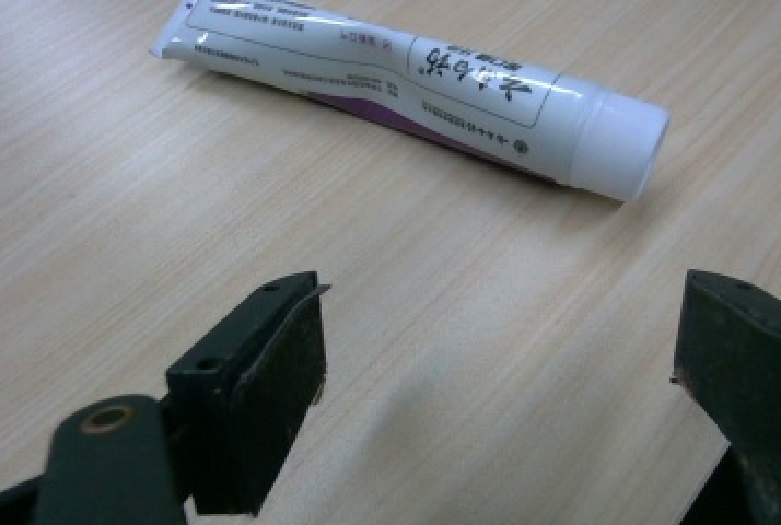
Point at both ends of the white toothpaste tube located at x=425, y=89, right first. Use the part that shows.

x=654, y=157 and x=153, y=11

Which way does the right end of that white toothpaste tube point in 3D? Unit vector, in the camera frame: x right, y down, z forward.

[0.80, 0.37, -0.47]

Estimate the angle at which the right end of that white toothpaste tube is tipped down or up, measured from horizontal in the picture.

Down by 16°

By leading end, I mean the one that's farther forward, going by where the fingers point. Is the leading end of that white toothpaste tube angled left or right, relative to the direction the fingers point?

Left

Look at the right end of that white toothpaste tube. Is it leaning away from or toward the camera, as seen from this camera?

Toward

